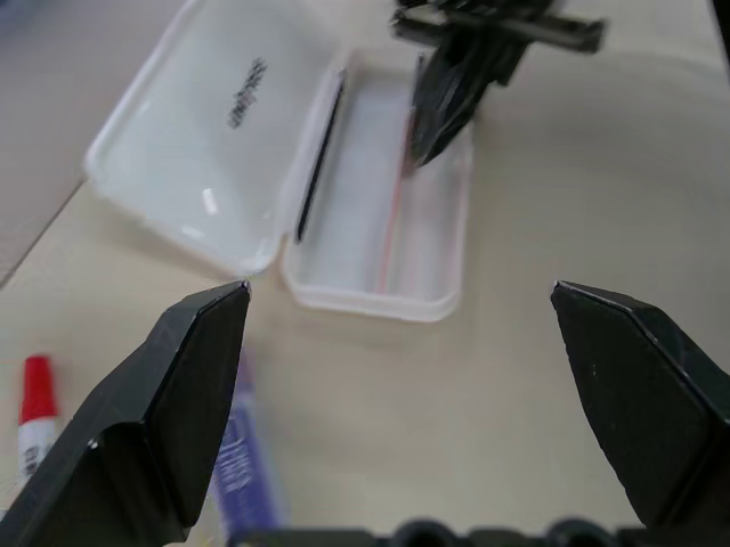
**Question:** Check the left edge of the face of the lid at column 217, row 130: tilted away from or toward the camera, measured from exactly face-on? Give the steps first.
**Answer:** Normal (right, down, forward): x=0.72, y=-0.25, z=-0.65
Result: Toward

